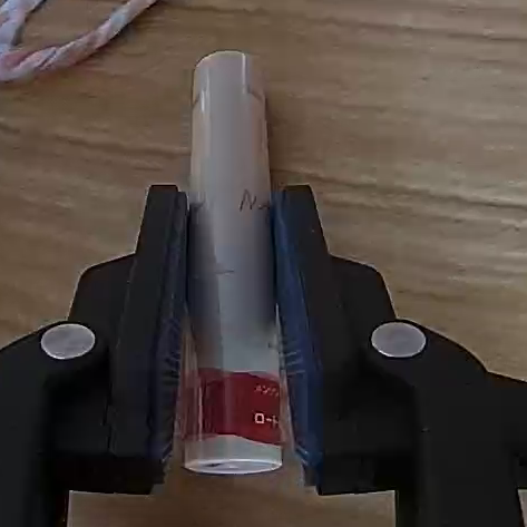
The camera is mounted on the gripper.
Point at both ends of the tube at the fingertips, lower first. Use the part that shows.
column 239, row 476 and column 223, row 51

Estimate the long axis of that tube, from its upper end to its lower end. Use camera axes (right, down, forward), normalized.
[0.06, 0.90, -0.44]

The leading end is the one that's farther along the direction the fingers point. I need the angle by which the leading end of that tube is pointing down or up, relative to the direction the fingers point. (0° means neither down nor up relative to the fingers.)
up by 31°

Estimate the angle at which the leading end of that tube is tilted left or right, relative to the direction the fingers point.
left by 2°

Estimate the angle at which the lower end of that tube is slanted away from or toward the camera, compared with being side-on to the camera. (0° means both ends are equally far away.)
toward the camera by 29°

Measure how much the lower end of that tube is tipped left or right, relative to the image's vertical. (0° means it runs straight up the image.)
right by 2°

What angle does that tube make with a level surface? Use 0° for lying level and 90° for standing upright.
1°

